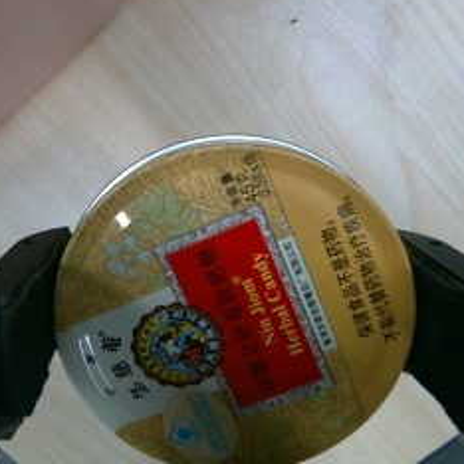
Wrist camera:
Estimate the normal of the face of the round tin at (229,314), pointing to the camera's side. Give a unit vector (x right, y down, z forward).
[0.08, 0.24, -0.97]

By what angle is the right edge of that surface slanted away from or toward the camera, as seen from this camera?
away by 4 deg

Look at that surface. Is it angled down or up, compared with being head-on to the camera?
down

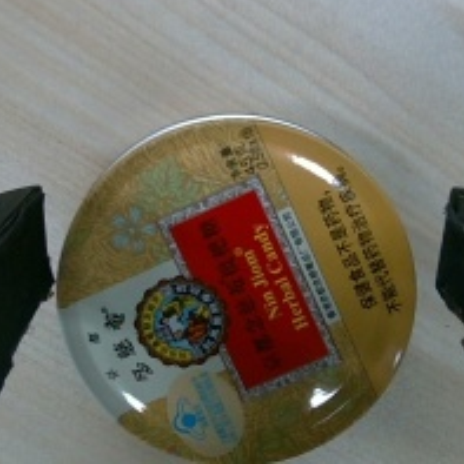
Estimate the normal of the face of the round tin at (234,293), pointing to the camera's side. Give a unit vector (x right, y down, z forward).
[0.05, 0.20, -0.98]

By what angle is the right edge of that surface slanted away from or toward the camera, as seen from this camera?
away by 3 deg

